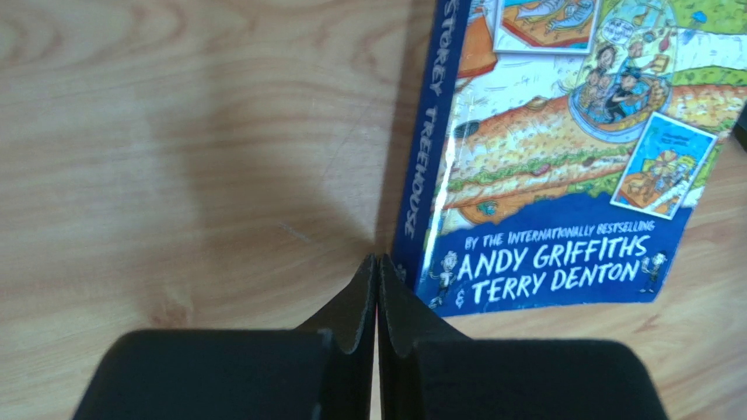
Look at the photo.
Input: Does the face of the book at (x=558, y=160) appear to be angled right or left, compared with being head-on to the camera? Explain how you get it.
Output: Normal (right, down, forward): x=0.23, y=0.31, z=-0.92
Result: right
